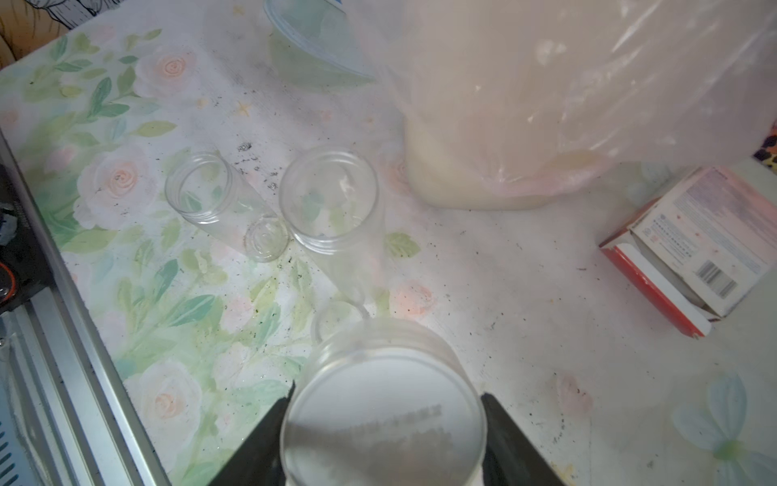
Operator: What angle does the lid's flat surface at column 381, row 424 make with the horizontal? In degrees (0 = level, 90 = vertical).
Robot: 25 degrees
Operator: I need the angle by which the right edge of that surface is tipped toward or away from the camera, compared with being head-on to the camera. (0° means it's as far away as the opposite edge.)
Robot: 3 degrees away from the camera
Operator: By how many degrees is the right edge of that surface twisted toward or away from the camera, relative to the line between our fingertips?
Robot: 3 degrees away from the camera
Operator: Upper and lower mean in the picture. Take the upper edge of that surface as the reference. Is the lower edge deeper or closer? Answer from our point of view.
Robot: Deeper
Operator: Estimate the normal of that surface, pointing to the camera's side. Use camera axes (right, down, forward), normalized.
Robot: [0.06, 0.11, -0.99]
